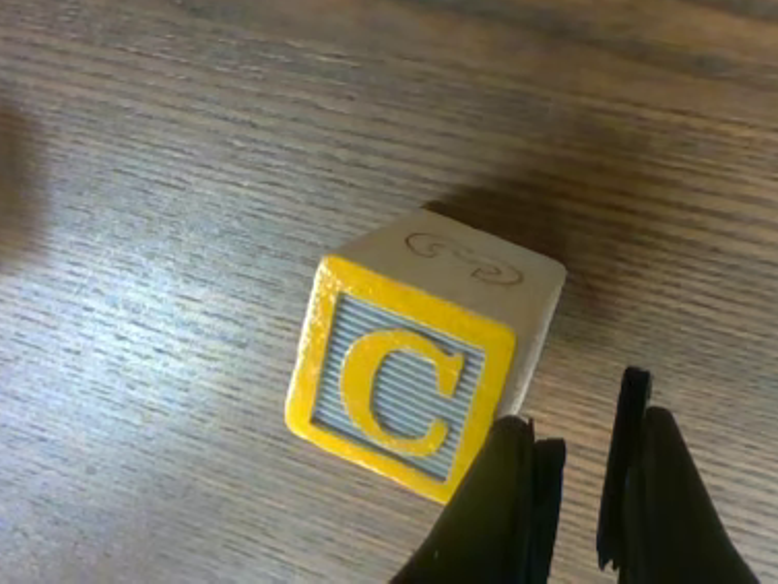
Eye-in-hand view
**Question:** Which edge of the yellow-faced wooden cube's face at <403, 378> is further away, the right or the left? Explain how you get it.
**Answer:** Normal (right, down, forward): (-0.43, 0.27, -0.86)
Result: Left.

